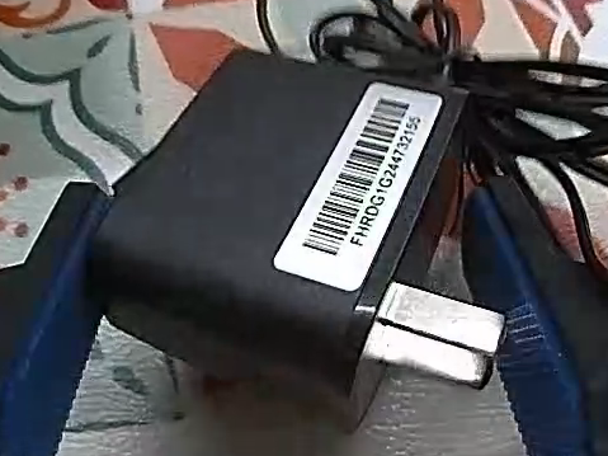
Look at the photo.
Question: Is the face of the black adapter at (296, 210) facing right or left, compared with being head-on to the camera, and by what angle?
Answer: Left by 4°.

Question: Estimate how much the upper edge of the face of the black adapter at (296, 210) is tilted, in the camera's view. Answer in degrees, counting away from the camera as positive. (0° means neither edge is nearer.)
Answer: 32

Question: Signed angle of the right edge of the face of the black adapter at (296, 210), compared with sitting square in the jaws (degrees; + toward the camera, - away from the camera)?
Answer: 4

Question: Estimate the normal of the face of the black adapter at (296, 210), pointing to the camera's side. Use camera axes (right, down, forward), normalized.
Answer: (-0.06, -0.52, -0.85)

